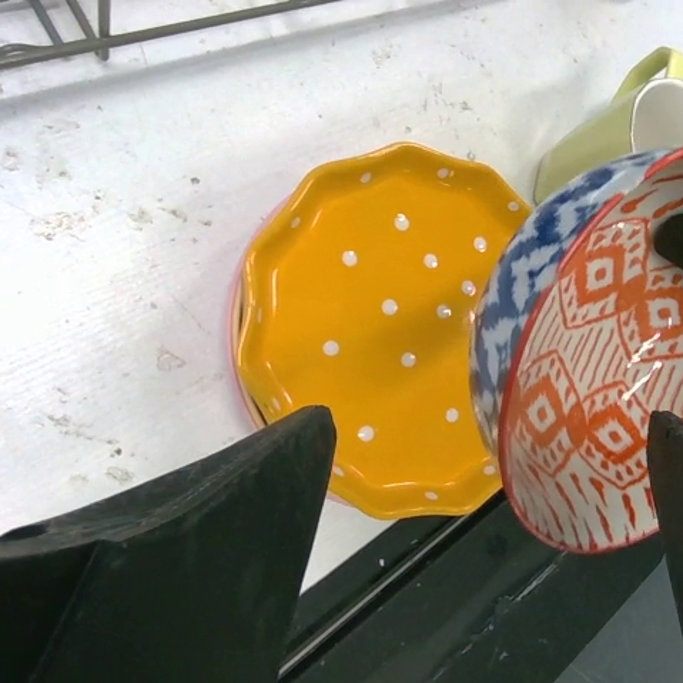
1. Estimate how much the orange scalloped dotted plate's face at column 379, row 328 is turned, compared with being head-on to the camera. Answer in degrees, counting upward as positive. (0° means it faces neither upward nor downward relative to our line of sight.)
3
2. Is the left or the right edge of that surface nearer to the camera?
Left
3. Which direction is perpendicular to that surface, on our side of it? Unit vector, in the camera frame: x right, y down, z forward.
x=0.32, y=-0.03, z=-0.95
